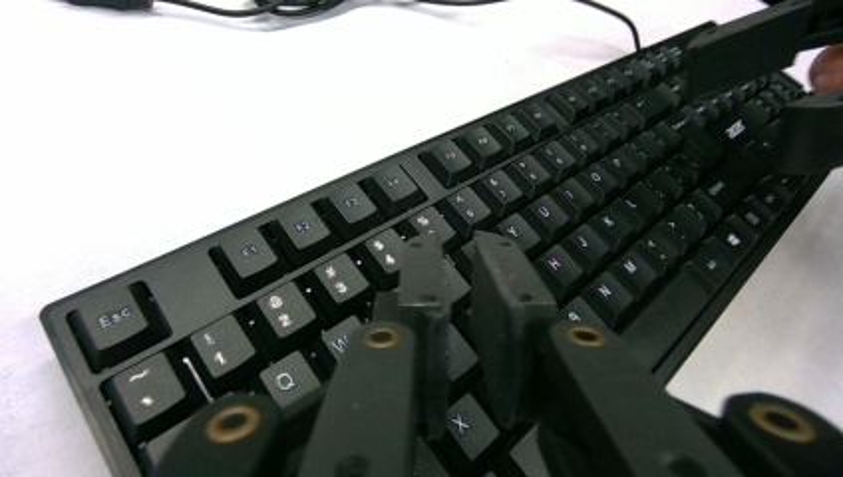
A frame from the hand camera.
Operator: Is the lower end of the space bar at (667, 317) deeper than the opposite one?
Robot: no
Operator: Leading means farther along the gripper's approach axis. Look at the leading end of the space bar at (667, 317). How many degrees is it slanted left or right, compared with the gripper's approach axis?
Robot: 52° right
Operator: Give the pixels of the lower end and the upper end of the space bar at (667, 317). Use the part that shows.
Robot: (632, 356) and (704, 276)
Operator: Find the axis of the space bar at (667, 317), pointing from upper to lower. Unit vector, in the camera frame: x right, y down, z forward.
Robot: (-0.76, 0.44, -0.48)
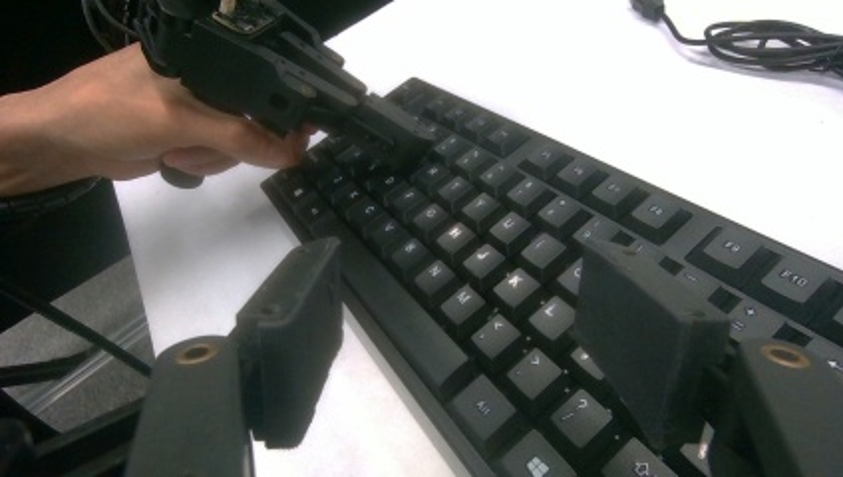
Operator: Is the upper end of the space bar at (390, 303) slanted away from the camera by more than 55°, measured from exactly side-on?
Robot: no
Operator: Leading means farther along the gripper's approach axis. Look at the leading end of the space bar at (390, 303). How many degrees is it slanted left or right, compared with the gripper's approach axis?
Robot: 33° left
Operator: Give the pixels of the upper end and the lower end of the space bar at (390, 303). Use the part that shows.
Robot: (323, 220) and (458, 388)
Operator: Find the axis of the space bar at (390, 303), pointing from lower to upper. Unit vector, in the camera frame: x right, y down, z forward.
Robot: (-0.53, -0.50, 0.68)
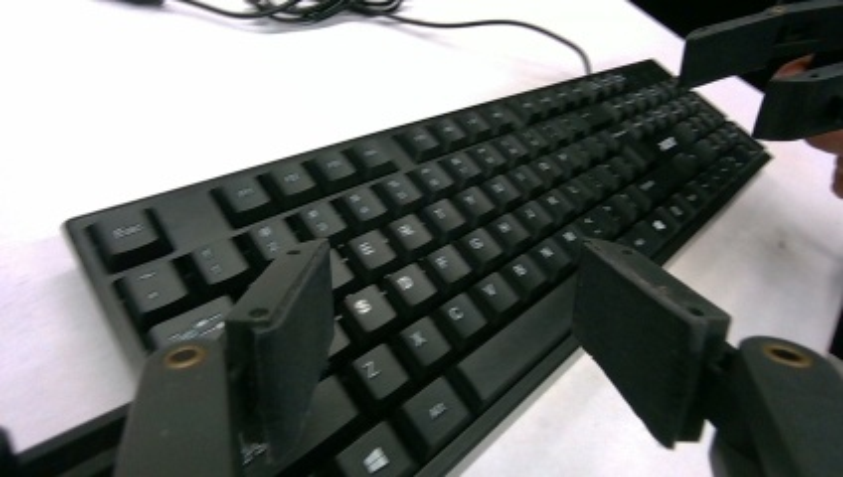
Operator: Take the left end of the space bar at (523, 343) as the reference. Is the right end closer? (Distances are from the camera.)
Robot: no
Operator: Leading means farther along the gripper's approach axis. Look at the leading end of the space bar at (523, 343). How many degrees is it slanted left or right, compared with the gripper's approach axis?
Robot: 46° right
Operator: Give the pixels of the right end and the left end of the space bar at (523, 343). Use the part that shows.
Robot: (581, 288) and (464, 397)
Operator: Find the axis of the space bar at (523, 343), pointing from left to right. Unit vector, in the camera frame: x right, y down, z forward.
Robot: (0.71, -0.39, 0.59)
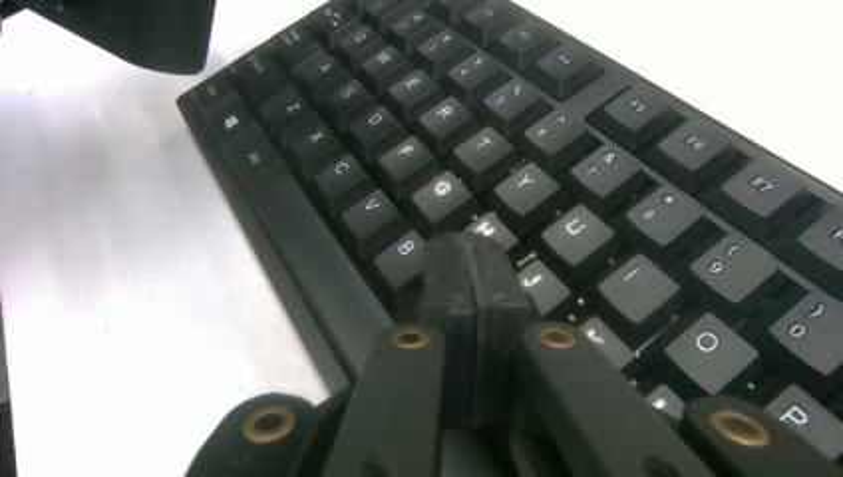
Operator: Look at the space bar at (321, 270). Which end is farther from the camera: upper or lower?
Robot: the upper end
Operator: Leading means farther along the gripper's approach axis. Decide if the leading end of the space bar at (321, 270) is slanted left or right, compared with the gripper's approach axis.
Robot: left
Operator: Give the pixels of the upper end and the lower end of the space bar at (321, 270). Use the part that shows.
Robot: (264, 173) and (378, 365)
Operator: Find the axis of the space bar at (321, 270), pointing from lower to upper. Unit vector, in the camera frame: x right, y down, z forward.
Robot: (-0.54, -0.68, 0.49)
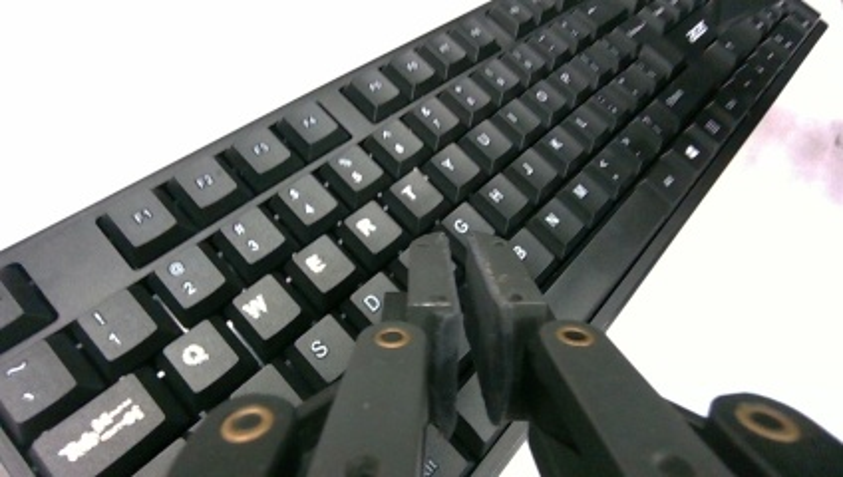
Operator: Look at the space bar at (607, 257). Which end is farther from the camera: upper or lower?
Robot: the upper end
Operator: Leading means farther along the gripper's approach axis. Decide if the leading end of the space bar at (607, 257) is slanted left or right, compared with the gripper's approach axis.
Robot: right
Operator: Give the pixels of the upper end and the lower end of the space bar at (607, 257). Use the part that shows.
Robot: (658, 191) and (559, 318)
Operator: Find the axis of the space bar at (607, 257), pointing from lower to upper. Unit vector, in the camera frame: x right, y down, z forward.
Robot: (0.67, -0.59, 0.44)
